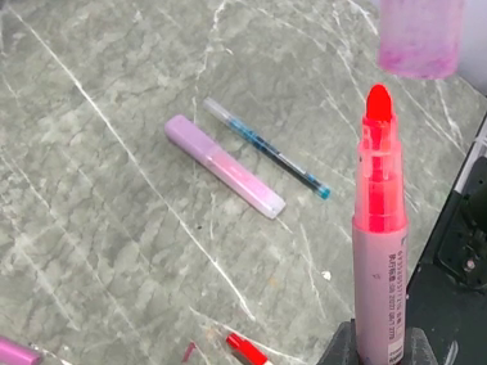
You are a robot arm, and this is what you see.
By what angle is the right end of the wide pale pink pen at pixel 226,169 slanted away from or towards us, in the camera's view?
Towards by 11 degrees.
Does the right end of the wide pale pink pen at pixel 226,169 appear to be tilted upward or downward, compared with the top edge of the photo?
Down.
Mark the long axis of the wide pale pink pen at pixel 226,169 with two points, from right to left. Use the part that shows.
279,212 and 168,121
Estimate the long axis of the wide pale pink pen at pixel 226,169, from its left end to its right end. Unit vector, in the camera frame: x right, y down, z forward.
(0.76, 0.63, -0.15)
